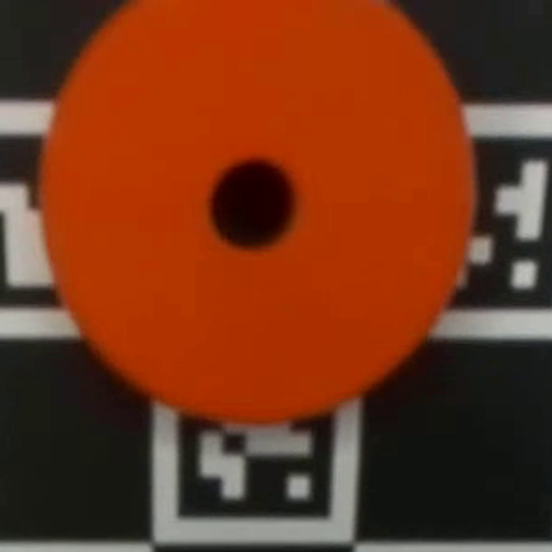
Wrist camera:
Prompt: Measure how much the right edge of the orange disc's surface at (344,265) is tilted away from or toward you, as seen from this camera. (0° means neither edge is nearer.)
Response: Away from me by 9 degrees

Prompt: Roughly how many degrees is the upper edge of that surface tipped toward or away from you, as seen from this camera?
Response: Toward me by 5 degrees

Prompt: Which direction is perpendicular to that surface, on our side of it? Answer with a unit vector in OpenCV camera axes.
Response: x=0.10, y=0.09, z=-0.99

